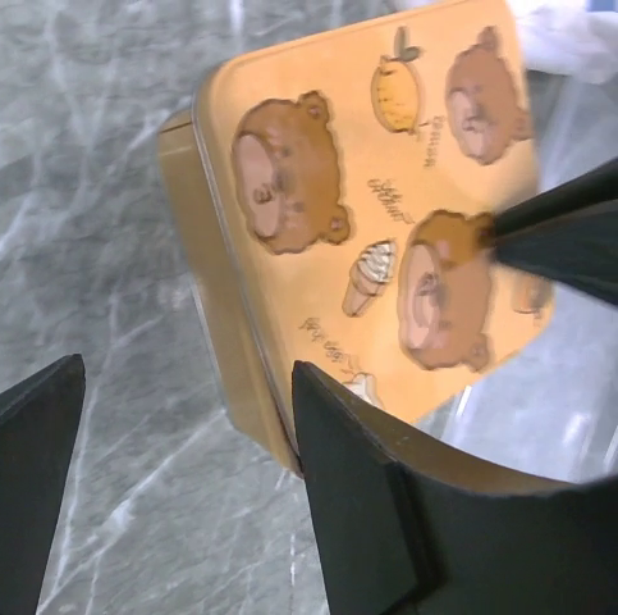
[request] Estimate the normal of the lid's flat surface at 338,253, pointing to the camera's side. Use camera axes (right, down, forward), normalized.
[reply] (0.62, 0.12, -0.77)
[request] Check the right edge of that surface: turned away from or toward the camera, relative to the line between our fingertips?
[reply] away
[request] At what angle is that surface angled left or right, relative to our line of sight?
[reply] 42° right
